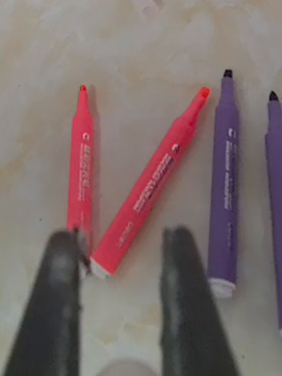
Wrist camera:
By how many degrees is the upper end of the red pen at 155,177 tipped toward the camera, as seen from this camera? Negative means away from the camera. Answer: -5
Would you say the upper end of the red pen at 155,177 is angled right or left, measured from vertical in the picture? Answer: right
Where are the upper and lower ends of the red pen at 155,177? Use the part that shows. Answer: 207,88 and 97,274
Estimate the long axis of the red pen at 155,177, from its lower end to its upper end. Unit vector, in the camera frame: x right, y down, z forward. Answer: [0.57, -0.82, 0.06]
